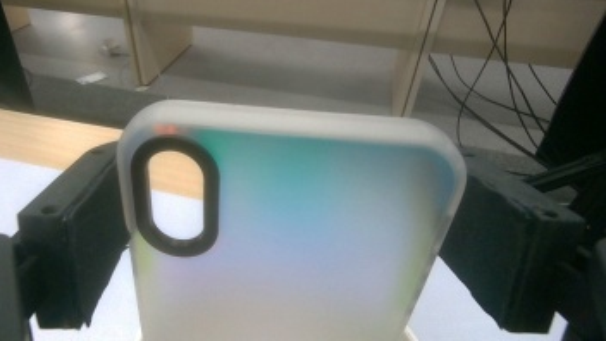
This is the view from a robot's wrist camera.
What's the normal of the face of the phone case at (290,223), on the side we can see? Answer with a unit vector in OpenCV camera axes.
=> (0.09, 0.54, -0.84)
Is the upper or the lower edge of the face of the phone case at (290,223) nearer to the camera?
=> upper
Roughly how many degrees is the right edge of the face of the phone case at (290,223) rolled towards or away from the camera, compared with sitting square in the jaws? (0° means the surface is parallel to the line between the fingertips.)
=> towards by 3°
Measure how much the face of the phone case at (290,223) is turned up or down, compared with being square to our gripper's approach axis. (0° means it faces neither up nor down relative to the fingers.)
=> down by 9°
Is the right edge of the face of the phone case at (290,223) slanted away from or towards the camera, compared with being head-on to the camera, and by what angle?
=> away by 4°
